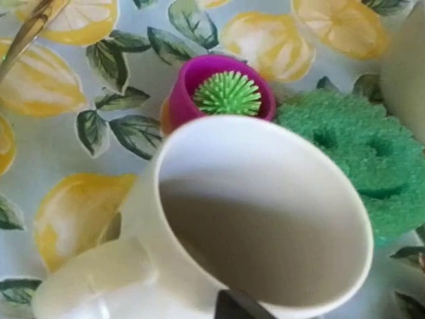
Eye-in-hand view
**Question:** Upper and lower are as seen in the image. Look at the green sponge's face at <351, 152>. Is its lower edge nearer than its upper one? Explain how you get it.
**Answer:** Normal (right, down, forward): [0.47, -0.57, -0.68]
Result: Yes

